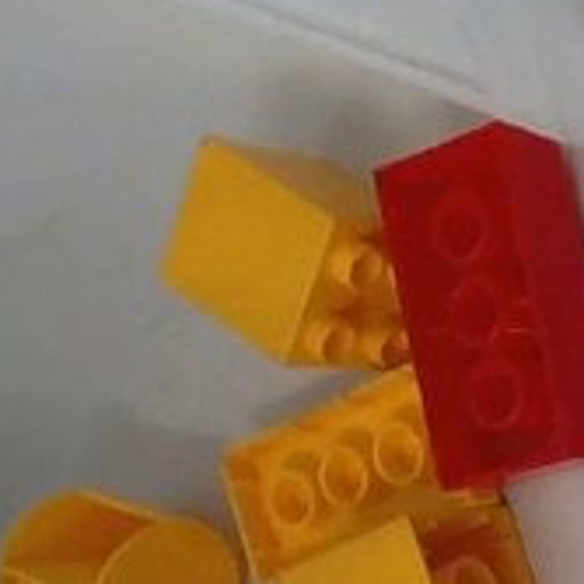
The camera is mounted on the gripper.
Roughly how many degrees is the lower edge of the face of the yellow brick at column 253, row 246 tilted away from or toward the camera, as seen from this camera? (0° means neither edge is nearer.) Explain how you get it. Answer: Normal (right, down, forward): [-0.72, -0.04, -0.70]
Result: 5° toward the camera
